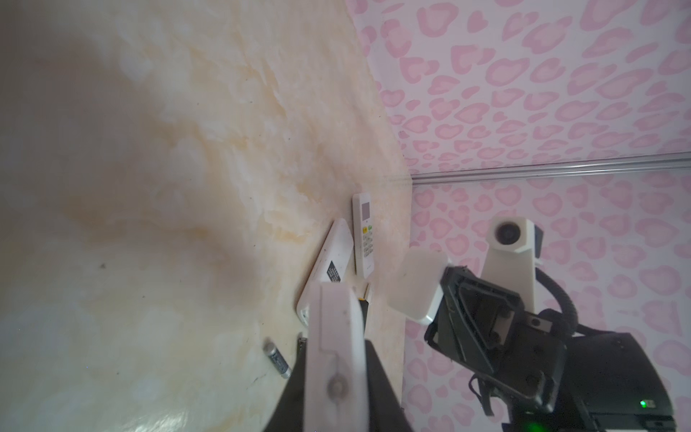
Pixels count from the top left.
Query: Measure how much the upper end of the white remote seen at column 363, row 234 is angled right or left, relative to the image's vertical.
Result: 3° left.
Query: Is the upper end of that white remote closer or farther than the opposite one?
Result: Closer.
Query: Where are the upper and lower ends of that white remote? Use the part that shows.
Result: column 361, row 192 and column 365, row 278
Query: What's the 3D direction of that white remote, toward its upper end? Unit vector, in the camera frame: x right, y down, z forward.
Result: (-0.06, -0.99, -0.12)
